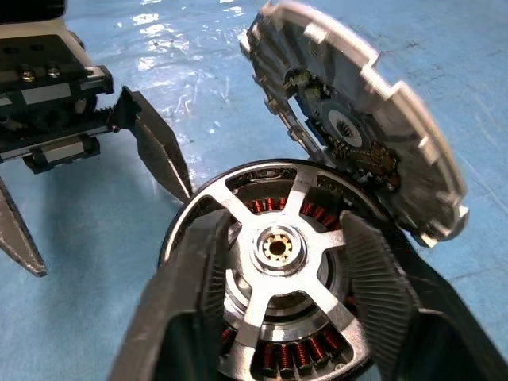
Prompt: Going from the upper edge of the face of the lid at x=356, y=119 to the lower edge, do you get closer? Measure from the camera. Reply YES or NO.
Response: NO

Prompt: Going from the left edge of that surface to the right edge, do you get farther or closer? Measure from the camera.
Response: closer

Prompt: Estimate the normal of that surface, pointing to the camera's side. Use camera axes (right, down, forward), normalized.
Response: (-0.76, 0.65, 0.00)

